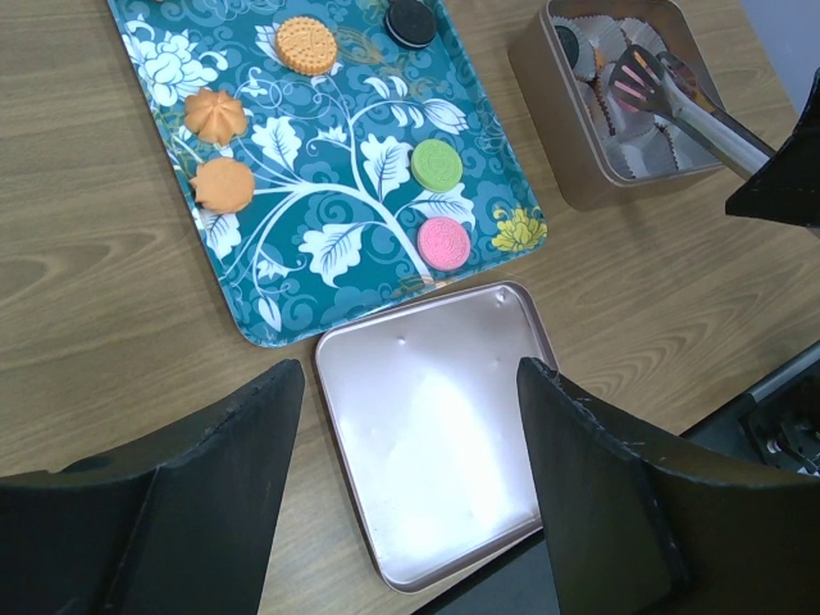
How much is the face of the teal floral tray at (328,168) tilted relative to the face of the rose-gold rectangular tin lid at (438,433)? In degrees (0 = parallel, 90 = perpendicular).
0 degrees.
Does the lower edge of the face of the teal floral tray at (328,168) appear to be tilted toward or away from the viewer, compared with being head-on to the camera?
Toward.
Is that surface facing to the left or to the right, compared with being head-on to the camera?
Right.
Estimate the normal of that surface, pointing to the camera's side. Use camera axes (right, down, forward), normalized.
[0.35, -0.24, -0.91]
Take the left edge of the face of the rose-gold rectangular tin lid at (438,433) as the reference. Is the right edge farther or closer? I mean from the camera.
Farther.
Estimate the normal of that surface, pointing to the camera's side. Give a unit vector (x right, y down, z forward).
[0.35, -0.23, -0.91]
